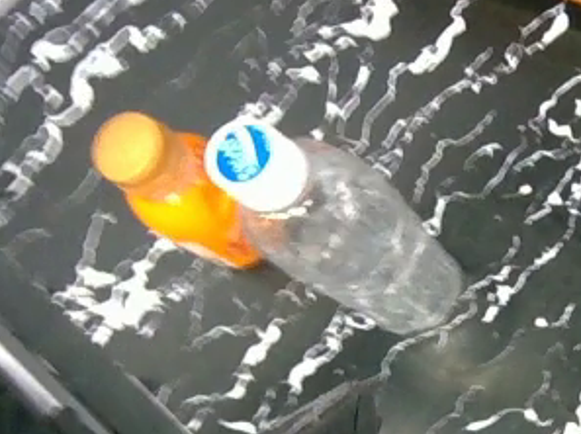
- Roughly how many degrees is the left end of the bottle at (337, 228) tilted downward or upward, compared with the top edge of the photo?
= Up by 39°
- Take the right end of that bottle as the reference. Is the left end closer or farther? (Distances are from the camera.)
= Closer
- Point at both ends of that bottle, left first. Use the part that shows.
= (216, 131) and (447, 316)
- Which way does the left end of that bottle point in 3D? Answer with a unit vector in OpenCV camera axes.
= (-0.54, -0.42, -0.73)
